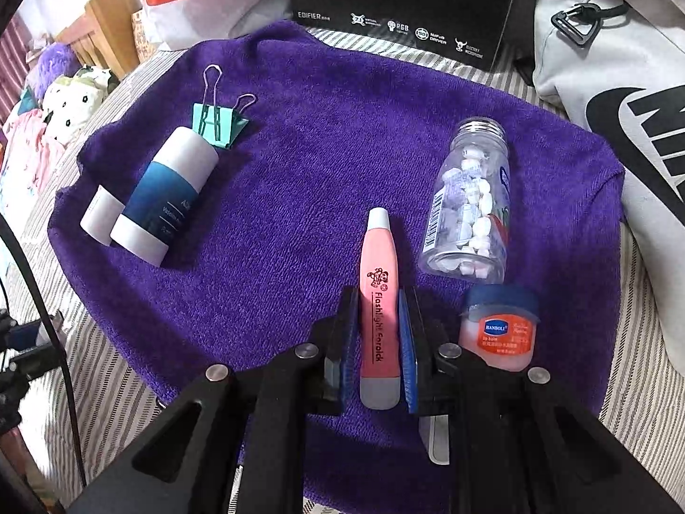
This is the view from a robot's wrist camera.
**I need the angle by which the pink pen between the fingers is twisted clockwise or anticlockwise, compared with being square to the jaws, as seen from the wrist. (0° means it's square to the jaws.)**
1° anticlockwise.

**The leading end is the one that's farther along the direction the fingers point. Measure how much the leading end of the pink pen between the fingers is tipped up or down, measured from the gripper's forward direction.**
49° up.

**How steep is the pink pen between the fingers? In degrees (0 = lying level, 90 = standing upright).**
1°.

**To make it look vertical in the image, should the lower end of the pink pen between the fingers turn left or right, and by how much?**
Turn it 1° left.

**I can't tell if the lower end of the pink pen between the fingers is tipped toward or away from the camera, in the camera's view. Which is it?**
Toward the camera.

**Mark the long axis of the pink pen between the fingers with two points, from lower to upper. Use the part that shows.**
(380,409) and (378,207)

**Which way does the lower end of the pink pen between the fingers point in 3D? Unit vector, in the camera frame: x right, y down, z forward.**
[-0.04, 0.94, -0.32]

